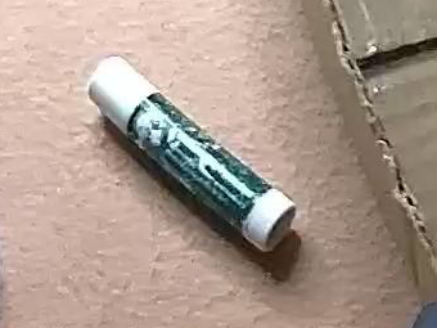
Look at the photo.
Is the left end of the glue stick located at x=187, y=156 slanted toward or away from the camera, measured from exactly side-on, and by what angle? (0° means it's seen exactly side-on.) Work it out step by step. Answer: Ends: left x=94, y=71; right x=285, y=236
Axis, right to left (right, down, forward): (-0.74, -0.57, 0.36)
Result: Away by 24°.
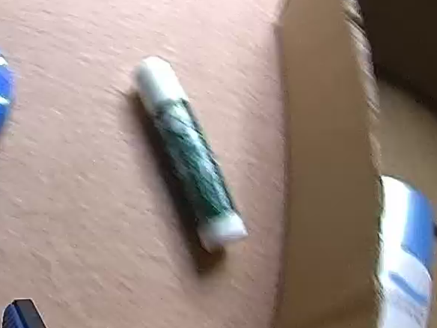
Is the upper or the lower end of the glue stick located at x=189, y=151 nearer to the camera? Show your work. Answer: Ends: upper x=144, y=58; lower x=225, y=246
Axis, lower to upper (right, down, forward): (-0.41, -0.88, 0.24)
Result: Lower.
